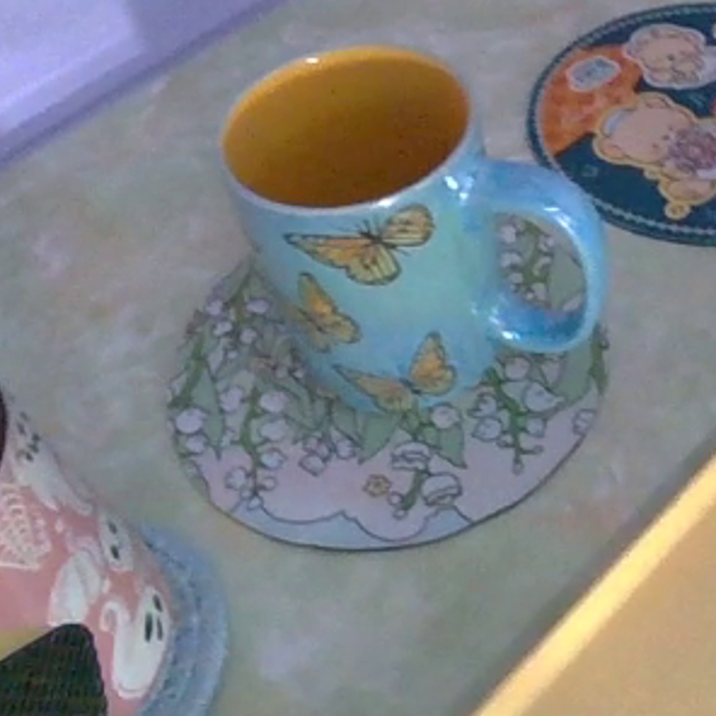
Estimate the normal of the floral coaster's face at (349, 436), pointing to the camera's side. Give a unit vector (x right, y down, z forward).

(-0.21, -0.60, -0.78)

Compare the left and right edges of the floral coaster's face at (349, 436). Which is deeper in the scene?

the left edge

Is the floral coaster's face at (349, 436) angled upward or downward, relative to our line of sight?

upward

